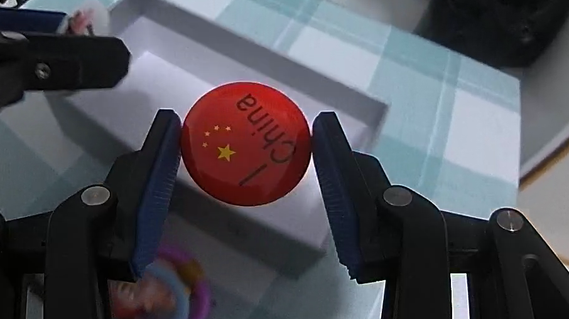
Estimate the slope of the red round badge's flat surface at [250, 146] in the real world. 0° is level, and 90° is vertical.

14 degrees

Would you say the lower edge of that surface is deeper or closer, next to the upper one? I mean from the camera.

Closer

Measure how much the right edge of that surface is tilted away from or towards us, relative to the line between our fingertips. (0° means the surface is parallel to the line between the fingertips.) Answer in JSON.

{"direction": "away", "degrees": 4}

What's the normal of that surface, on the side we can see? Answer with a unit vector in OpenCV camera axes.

x=0.16, y=-0.21, z=-0.96

